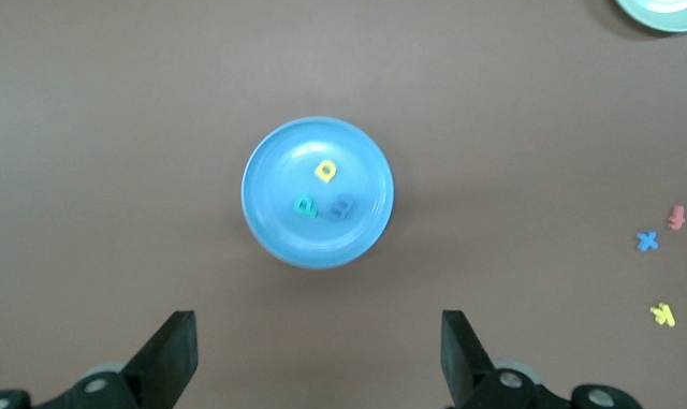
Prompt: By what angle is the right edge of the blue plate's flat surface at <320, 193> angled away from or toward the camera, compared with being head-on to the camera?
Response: 3° toward

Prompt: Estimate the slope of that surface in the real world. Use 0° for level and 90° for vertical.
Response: 2°

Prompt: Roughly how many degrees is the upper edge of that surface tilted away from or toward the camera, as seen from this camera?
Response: 8° toward

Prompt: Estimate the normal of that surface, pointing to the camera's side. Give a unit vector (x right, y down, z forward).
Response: (0.00, 0.16, -0.99)

